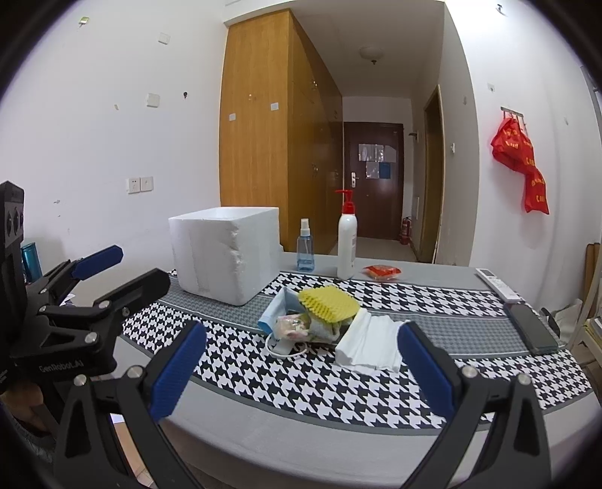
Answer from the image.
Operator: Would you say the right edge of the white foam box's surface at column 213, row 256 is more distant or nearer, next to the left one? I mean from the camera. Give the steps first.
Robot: Normal (right, down, forward): x=-0.34, y=0.26, z=-0.91
Result: Nearer.
